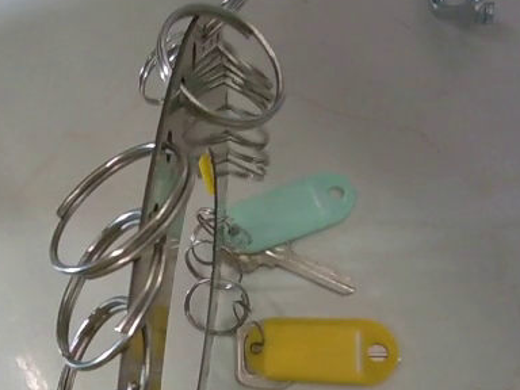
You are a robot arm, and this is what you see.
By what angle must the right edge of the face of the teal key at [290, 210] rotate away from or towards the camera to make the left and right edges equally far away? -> turn it 3 degrees away from the camera
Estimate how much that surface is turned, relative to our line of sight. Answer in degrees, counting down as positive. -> -24
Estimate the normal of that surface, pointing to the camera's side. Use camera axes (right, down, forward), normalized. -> (-0.11, -0.43, -0.90)
